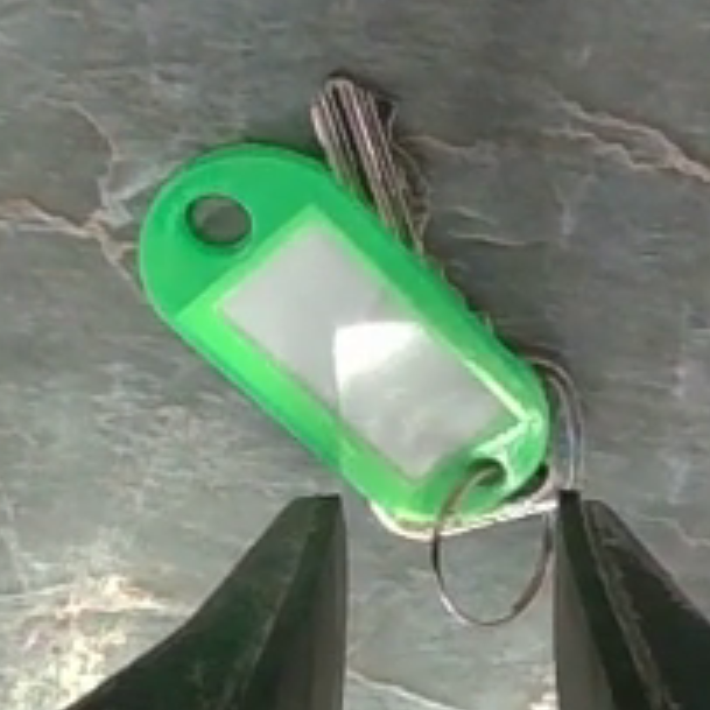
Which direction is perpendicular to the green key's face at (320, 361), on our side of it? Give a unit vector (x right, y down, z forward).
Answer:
x=0.01, y=0.51, z=-0.86
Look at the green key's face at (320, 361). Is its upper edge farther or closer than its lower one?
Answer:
closer
